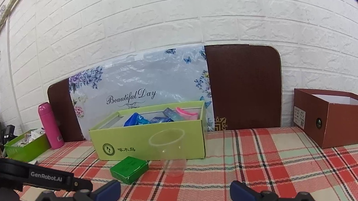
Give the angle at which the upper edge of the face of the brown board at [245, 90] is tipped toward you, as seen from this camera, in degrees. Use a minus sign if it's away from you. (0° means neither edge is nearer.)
7

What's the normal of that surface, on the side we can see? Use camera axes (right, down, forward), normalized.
x=-0.17, y=0.19, z=-0.97

